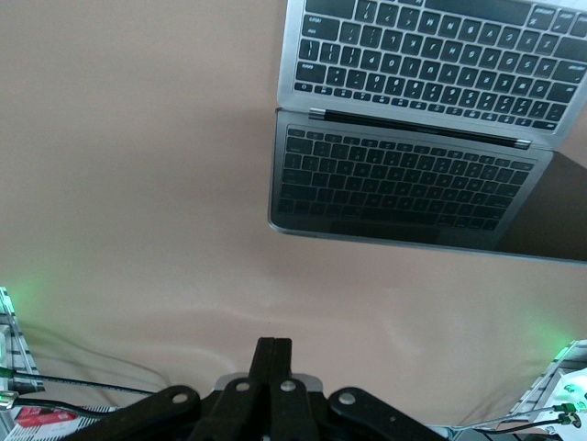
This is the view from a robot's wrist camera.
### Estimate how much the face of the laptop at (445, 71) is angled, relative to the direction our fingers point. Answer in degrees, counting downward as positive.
28

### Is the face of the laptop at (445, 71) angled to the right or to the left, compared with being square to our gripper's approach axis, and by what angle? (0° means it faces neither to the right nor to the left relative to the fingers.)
right by 2 degrees

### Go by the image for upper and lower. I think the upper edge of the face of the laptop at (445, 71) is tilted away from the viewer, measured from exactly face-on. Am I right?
no

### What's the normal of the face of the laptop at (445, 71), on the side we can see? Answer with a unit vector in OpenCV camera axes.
(0.03, 0.53, -0.85)

